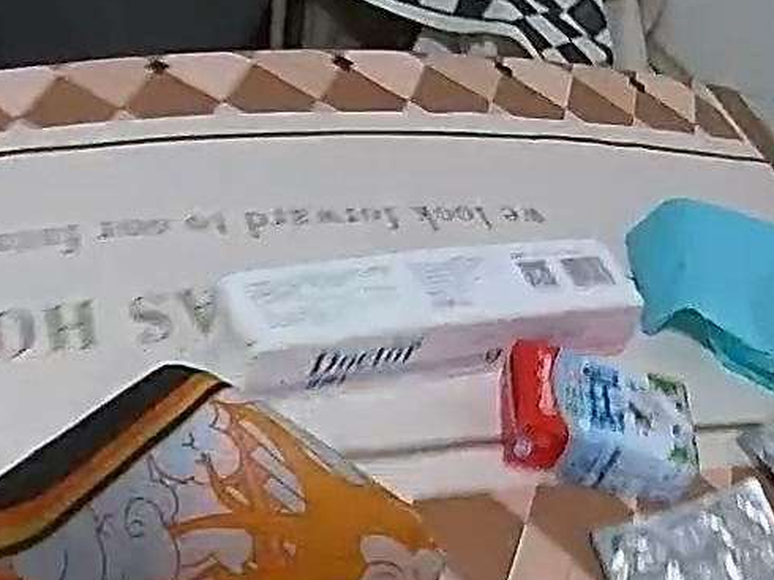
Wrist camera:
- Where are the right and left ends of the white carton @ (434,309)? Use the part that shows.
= (637,282) and (229,344)
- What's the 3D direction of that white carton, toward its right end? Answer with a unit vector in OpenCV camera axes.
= [0.88, -0.16, 0.44]
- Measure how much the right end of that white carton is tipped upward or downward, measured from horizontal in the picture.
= upward by 9°
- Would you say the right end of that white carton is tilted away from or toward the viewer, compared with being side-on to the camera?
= away from the viewer
